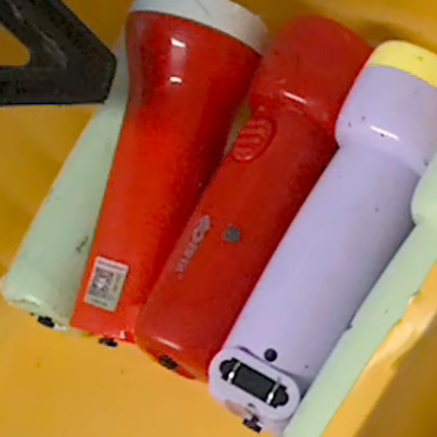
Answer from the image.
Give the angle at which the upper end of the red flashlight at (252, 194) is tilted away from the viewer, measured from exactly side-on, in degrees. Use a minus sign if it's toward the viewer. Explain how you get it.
Ends: upper (337, 22); lower (168, 367)
Axis, lower to upper (right, down, forward): (0.45, -0.85, 0.28)
Result: 19
